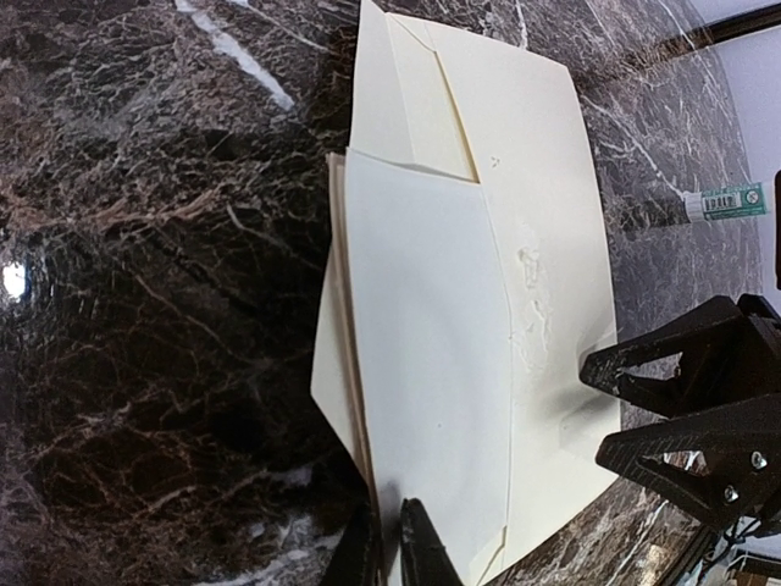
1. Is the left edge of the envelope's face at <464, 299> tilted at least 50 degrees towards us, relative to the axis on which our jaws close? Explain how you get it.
Normal (right, down, forward): [0.54, -0.05, -0.84]
Line between the fingertips: [1.00, -0.02, 0.01]
Result: No
